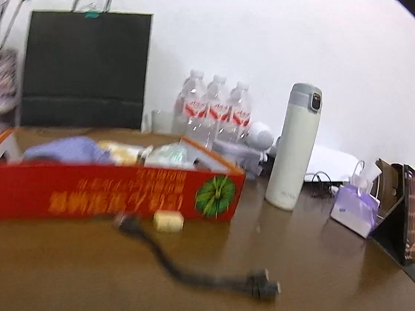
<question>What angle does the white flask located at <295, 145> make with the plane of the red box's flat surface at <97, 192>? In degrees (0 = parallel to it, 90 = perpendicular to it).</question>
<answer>4 degrees</answer>
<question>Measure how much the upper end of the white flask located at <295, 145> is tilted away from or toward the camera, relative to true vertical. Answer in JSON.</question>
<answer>{"direction": "none", "degrees": 0}</answer>
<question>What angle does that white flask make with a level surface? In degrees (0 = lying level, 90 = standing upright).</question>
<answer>89 degrees</answer>
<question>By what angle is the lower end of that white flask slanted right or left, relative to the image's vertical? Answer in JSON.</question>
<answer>{"direction": "left", "degrees": 14}</answer>
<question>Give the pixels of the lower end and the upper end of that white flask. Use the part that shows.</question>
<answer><277, 206> and <307, 84></answer>
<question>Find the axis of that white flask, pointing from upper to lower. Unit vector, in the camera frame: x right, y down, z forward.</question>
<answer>[-0.21, 0.96, 0.19]</answer>
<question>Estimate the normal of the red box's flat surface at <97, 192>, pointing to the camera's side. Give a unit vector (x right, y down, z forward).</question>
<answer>[0.42, 0.33, -0.84]</answer>
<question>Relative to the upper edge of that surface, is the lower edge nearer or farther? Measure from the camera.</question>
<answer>Farther</answer>
